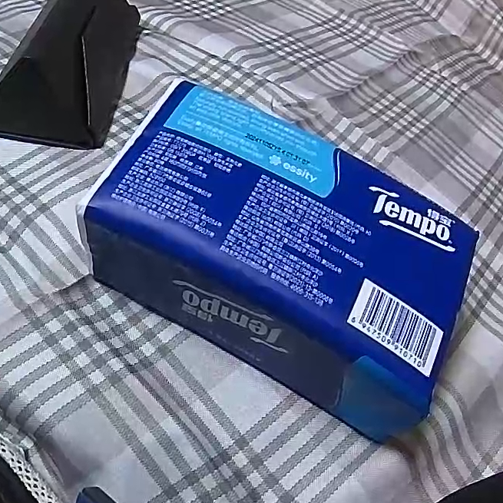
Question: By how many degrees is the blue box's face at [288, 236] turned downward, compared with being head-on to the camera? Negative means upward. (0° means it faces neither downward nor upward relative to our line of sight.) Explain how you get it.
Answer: Normal (right, down, forward): (0.17, -0.53, -0.83)
Result: -35

